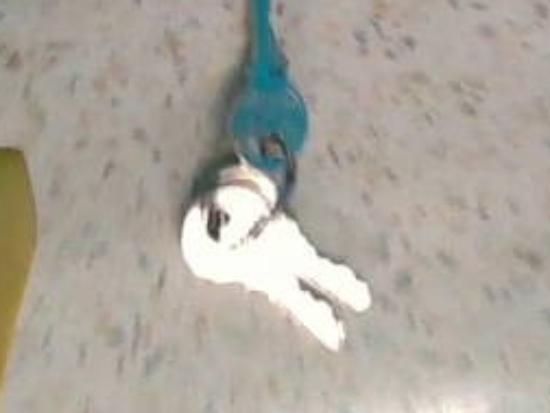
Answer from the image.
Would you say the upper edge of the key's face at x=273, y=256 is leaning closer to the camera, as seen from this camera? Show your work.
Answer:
Normal (right, down, forward): [0.32, 0.31, -0.90]
Result: yes
